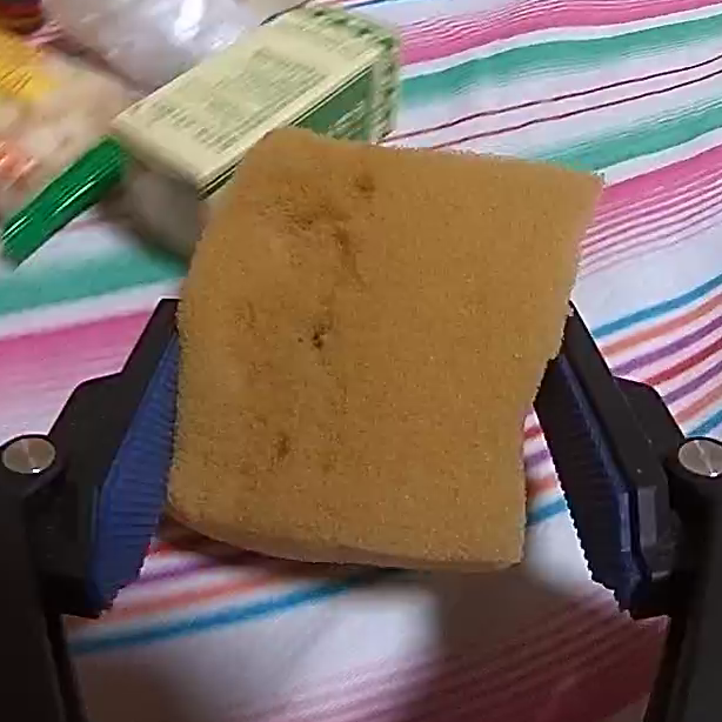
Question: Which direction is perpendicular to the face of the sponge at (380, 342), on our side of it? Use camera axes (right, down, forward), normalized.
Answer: [-0.16, -0.32, -0.94]

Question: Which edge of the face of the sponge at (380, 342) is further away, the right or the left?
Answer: left

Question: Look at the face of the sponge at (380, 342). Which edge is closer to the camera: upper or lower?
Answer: lower

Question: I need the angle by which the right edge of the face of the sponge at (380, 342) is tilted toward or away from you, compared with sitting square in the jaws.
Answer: 9° toward

